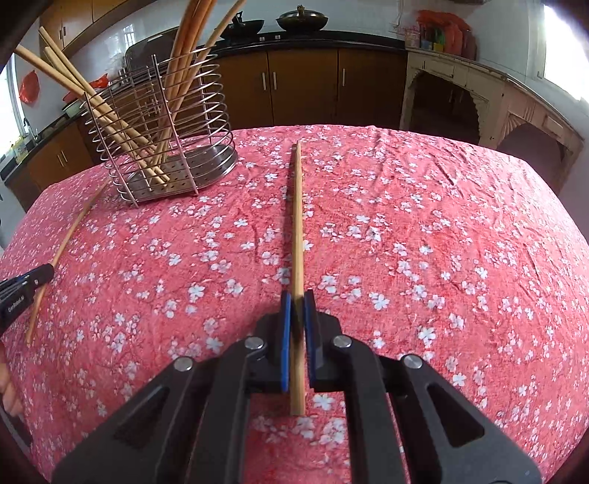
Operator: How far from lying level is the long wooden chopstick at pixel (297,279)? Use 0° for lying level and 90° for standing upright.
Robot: 0 degrees
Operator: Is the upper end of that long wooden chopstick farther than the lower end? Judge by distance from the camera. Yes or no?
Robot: yes
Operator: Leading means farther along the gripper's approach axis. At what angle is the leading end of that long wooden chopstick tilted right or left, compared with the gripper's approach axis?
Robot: 0 degrees
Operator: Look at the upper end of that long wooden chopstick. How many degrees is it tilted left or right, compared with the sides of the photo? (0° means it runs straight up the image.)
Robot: 0 degrees
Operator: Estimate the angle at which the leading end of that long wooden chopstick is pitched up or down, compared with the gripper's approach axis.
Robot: 35 degrees up
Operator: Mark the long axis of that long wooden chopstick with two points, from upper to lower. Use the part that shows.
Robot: (298,141) and (297,415)
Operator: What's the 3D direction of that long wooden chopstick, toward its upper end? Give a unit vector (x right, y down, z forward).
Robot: x=0.01, y=-0.77, z=0.64
